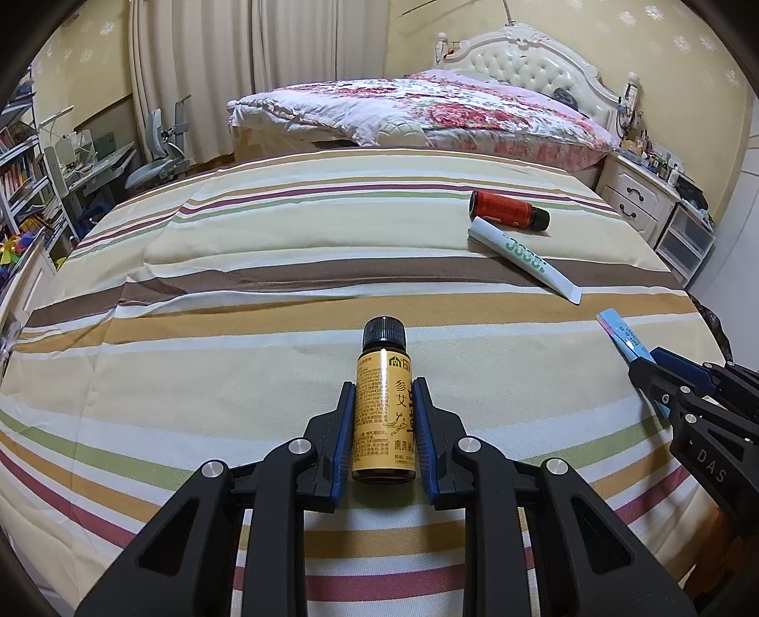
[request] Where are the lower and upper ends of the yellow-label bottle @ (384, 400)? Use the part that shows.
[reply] (383, 483) and (385, 316)
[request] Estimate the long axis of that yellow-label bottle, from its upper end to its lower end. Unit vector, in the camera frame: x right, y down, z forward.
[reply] [-0.02, 0.75, -0.66]
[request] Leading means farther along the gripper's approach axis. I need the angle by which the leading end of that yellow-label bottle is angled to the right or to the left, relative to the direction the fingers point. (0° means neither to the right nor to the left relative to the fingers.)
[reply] to the right by 1 deg
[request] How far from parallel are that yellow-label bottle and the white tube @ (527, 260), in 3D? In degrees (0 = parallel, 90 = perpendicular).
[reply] 53 deg
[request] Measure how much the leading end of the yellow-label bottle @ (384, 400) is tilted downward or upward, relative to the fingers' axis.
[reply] upward by 35 deg
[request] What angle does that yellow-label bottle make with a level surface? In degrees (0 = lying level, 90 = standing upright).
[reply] 0 deg
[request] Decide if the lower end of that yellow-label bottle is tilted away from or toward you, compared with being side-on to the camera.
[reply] toward me
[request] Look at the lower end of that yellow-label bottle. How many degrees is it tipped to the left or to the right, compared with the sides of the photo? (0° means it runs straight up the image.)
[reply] to the left by 1 deg
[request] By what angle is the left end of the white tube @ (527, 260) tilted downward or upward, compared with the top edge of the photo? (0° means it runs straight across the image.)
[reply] upward by 34 deg
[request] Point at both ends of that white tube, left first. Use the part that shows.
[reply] (471, 225) and (581, 300)
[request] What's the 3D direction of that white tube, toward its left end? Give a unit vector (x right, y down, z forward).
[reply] [-0.77, -0.55, 0.30]
